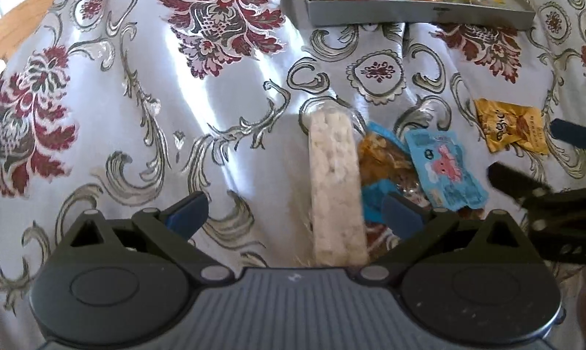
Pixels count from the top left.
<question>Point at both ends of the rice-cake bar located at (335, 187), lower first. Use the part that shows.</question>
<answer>(342, 267) and (326, 107)</answer>
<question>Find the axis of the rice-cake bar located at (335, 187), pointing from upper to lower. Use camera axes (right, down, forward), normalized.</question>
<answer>[0.01, 0.88, -0.47]</answer>
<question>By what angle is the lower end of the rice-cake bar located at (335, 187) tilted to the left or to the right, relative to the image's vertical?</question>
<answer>6° to the right</answer>
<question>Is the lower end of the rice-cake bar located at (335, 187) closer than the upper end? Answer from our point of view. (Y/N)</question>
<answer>Y</answer>
